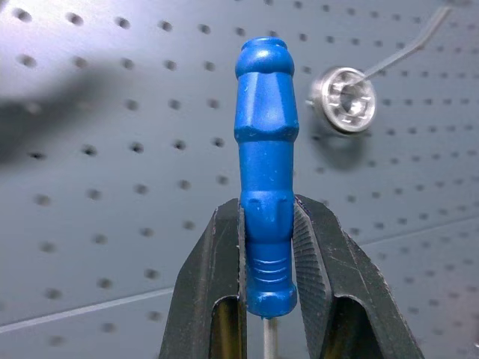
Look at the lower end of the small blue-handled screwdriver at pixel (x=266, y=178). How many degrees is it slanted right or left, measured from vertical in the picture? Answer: 1° right.
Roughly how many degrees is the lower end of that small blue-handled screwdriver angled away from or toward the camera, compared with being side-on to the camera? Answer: 0°.
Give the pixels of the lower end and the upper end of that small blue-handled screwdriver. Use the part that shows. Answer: (x=267, y=319) and (x=264, y=37)
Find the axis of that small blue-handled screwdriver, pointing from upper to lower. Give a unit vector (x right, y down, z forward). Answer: x=0.01, y=1.00, z=0.00
